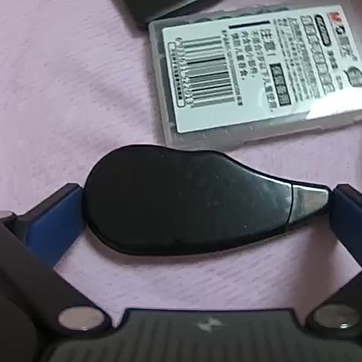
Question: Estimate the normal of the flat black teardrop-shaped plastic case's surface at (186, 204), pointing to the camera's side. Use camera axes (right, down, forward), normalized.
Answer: x=-0.07, y=-0.19, z=-0.98

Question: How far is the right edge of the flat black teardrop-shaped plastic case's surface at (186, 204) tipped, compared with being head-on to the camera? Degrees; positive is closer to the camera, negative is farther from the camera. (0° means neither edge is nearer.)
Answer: 3

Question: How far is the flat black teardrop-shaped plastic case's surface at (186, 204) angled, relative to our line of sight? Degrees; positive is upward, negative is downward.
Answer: 8

